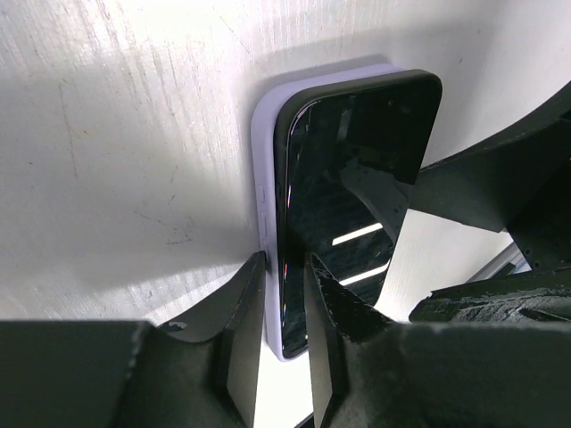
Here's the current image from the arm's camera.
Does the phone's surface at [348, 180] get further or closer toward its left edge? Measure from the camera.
closer
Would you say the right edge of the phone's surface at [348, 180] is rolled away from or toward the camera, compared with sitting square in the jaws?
away from the camera
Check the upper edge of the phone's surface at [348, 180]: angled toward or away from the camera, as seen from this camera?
toward the camera
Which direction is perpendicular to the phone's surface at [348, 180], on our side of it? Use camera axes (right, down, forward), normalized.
[0.50, 0.54, -0.67]
